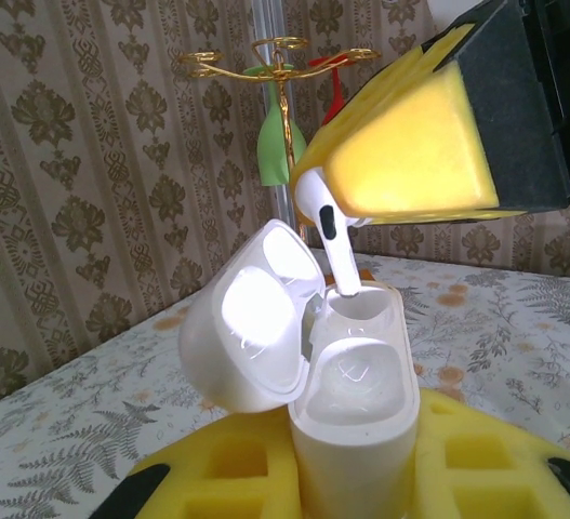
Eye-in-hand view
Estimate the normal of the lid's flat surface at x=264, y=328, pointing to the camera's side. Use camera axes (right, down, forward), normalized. [0.74, -0.57, -0.35]
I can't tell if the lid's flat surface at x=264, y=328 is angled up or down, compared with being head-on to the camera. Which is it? Up
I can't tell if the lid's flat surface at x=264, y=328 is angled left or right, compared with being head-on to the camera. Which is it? Right
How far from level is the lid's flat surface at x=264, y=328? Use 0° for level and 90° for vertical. 56 deg
